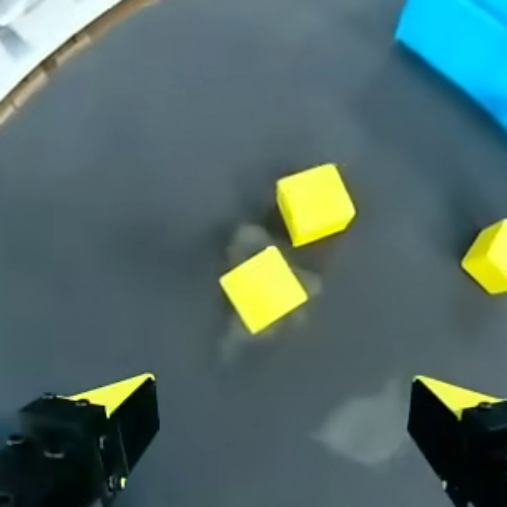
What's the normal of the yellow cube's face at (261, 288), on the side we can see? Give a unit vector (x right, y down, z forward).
[-0.02, -0.24, -0.97]

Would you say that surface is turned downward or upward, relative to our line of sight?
Upward

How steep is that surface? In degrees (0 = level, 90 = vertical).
3 degrees

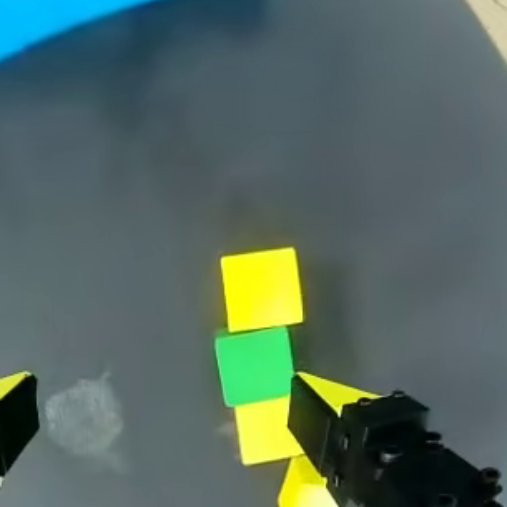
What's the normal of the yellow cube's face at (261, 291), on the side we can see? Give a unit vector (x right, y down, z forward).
[0.01, -0.02, -1.00]

